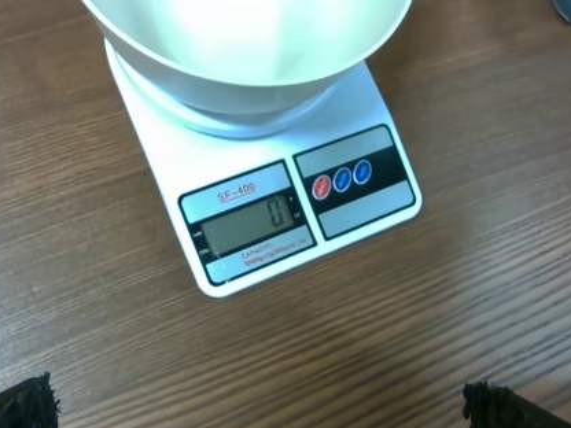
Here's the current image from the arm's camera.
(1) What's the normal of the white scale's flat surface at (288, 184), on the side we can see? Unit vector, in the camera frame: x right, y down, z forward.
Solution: x=0.24, y=-0.15, z=-0.96
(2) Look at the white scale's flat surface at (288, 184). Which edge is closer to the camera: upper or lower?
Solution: The lower edge.
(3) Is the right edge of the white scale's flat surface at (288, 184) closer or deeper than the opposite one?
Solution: Deeper.
